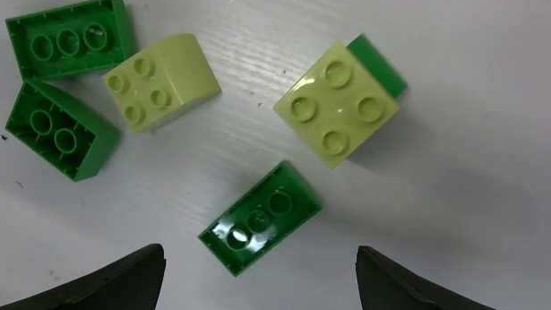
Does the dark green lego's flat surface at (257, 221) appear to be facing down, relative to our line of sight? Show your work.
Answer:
Normal (right, down, forward): (-0.21, 0.08, -0.97)
Result: Yes.
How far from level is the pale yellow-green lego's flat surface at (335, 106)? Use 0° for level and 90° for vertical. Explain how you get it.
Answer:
Normal (right, down, forward): (-0.16, 0.11, -0.98)
Up: (-0.17, 0.13, -0.98)
Result: 1 degree.
